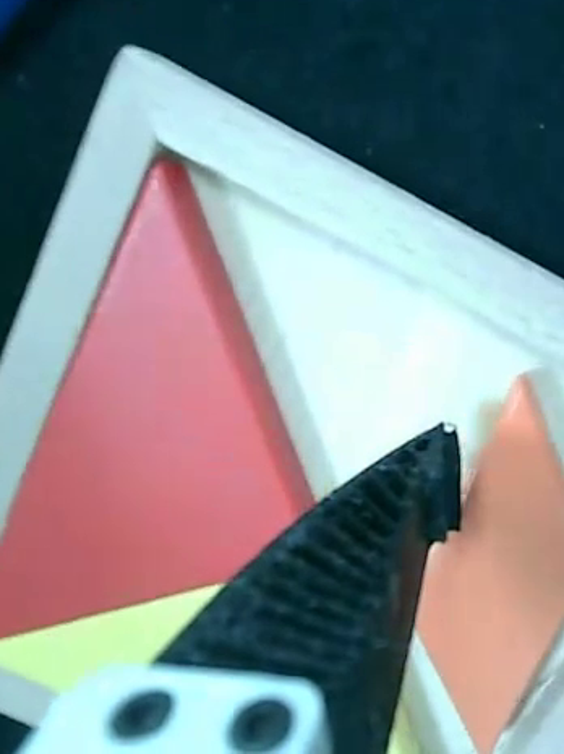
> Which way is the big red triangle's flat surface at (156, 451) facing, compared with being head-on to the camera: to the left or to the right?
to the left
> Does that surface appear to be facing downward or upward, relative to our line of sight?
downward
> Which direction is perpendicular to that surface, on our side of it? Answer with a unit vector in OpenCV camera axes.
[-0.25, 0.30, -0.92]
